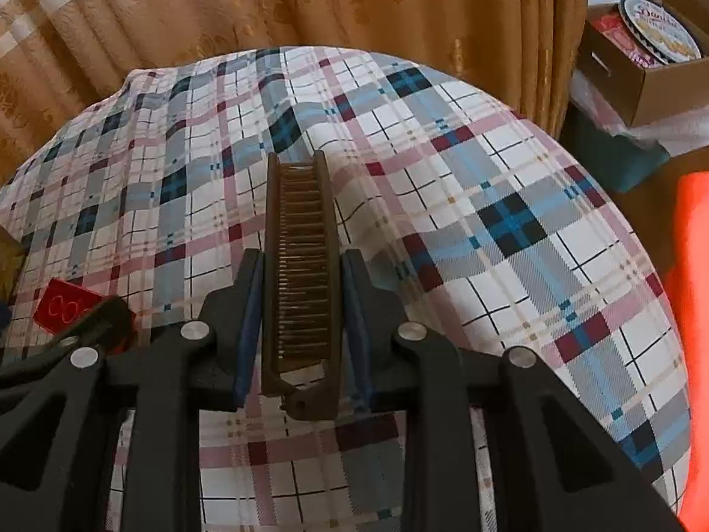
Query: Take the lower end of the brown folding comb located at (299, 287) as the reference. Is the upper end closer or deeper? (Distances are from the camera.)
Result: deeper
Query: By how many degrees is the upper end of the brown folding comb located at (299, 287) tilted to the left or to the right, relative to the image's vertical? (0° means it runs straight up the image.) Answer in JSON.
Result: {"direction": "left", "degrees": 1}
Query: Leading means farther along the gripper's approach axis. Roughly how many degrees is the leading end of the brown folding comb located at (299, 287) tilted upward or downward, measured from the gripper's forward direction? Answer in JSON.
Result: {"direction": "up", "degrees": 34}
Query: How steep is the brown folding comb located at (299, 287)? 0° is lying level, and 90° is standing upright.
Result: 4 degrees
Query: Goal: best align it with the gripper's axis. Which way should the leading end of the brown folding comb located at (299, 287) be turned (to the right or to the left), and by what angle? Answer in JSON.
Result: {"turn": "right", "degrees": 1}
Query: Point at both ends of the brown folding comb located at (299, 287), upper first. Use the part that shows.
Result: (296, 151) and (302, 421)
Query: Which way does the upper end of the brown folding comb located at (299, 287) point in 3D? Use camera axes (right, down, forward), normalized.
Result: x=-0.10, y=-0.90, z=0.41
